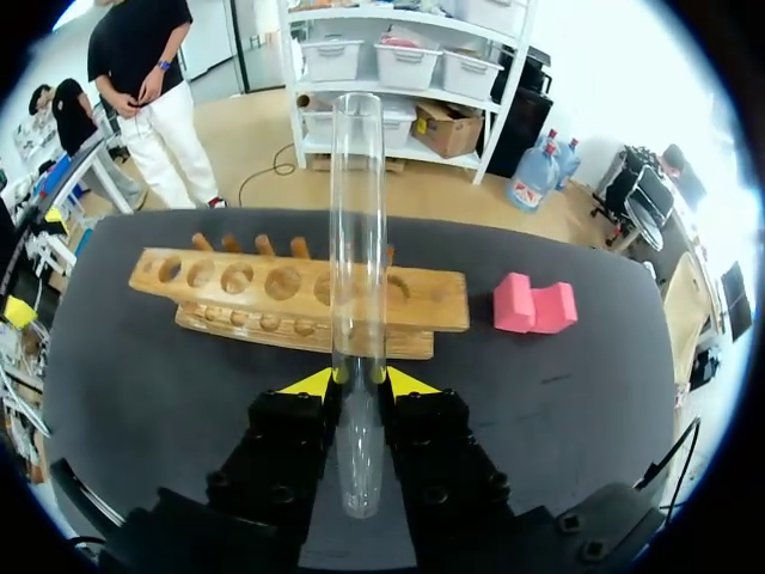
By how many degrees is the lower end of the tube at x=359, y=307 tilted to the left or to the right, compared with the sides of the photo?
0°.
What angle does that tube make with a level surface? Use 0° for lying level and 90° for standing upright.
29°.
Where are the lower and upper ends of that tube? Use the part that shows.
x=362, y=518 and x=360, y=93
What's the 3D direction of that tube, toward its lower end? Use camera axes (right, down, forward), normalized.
(0.00, 1.00, 0.04)
